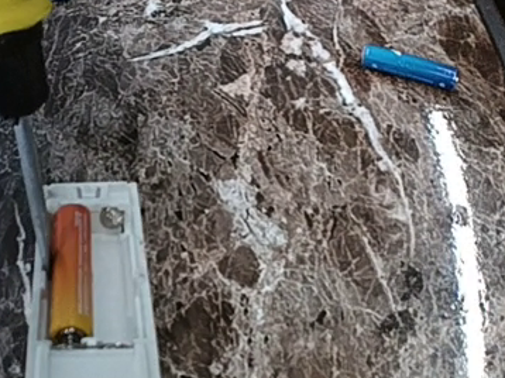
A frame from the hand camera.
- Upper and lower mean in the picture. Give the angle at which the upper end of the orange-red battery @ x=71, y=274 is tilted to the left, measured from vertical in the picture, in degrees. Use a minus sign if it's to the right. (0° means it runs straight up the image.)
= 1
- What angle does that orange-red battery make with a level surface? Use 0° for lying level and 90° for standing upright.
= 19°
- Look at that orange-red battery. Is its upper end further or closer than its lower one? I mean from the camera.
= further
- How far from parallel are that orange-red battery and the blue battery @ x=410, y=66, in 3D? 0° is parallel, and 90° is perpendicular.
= 51°
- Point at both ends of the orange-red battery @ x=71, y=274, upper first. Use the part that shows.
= x=70, y=205 and x=73, y=343
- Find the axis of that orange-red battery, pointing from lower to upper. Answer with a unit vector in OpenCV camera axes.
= x=-0.27, y=-0.65, z=0.71
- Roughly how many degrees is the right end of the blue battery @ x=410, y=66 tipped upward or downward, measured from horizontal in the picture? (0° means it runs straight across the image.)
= 14° down
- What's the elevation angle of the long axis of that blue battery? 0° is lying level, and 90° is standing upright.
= 0°
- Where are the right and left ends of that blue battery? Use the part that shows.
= x=457, y=79 and x=362, y=55
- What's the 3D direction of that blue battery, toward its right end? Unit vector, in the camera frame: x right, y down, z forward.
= x=0.92, y=0.26, z=-0.29
